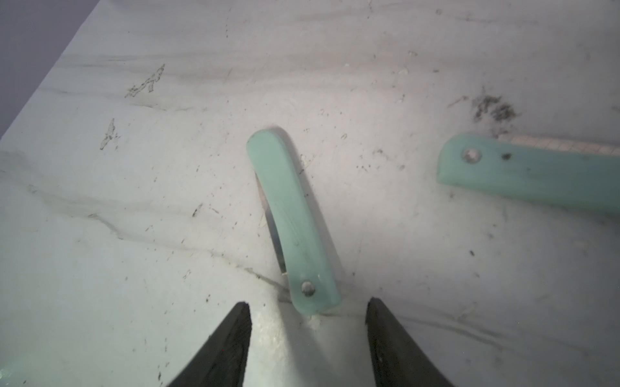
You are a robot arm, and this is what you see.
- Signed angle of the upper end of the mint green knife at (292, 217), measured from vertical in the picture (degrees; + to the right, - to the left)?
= -18
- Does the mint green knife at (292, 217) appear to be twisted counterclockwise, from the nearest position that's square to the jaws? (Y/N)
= Y
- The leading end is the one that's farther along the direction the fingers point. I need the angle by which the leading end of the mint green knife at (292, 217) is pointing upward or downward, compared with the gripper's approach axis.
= Up by 44°.
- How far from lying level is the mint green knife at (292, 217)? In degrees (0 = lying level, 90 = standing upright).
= 2°.
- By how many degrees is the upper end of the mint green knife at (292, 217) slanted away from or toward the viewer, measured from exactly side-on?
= Away by 15°.
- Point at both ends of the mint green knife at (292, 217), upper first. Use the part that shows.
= (263, 129) and (324, 312)
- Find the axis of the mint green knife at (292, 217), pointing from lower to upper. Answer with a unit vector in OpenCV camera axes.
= x=-0.35, y=-0.89, z=0.29
